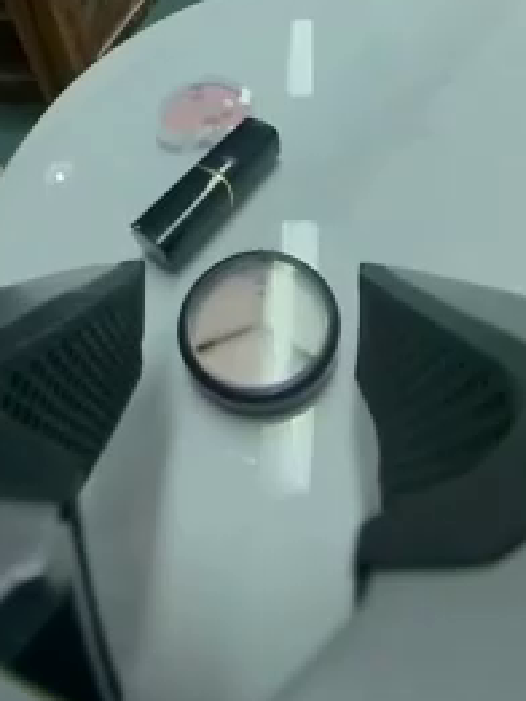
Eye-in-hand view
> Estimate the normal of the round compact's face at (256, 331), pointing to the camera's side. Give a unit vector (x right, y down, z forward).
(-0.08, -0.30, -0.95)
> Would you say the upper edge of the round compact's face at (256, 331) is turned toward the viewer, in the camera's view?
no
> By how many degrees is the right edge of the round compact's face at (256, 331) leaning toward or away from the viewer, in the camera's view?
toward by 5°
